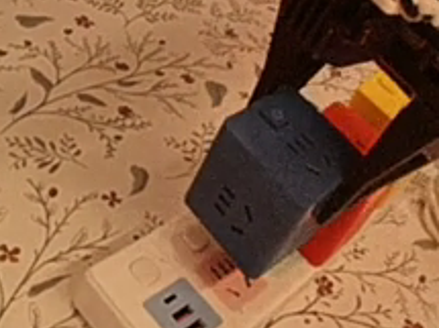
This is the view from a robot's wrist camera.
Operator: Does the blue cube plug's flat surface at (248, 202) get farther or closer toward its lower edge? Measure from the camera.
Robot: farther
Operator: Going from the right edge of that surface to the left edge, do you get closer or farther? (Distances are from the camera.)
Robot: farther
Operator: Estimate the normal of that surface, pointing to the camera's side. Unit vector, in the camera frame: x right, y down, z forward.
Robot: [-0.62, 0.35, -0.70]
